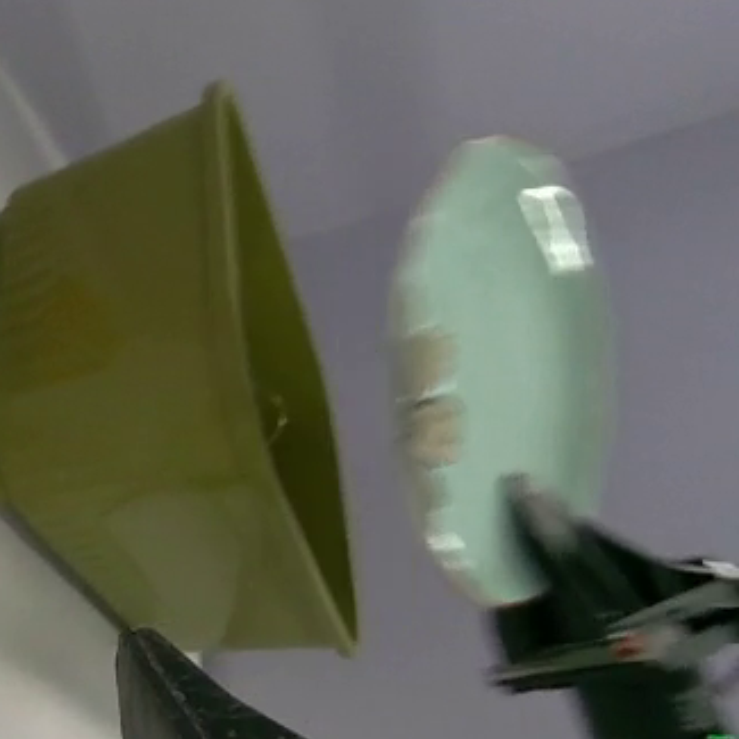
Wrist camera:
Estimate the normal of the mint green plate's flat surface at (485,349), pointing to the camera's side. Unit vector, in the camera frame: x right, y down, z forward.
(0.88, -0.02, -0.48)
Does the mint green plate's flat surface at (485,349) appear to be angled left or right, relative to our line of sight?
right
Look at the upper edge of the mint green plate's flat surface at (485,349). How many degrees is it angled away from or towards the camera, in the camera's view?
4 degrees away from the camera
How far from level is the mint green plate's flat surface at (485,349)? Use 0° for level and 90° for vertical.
29 degrees
